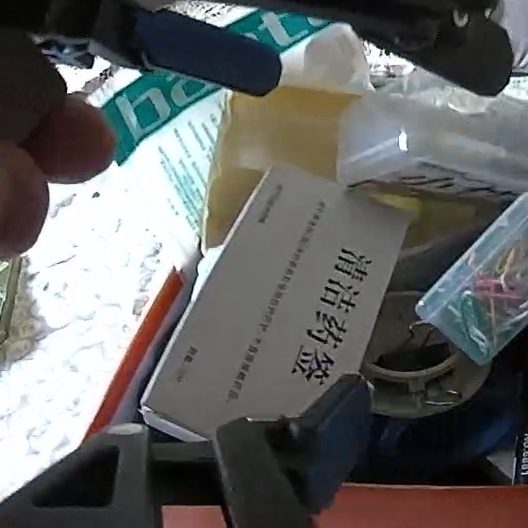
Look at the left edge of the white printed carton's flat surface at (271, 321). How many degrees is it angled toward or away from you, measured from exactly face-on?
5° toward.

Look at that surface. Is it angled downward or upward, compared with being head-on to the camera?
Up.

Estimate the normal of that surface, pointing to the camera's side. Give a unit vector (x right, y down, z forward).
x=0.07, y=-0.52, z=-0.85

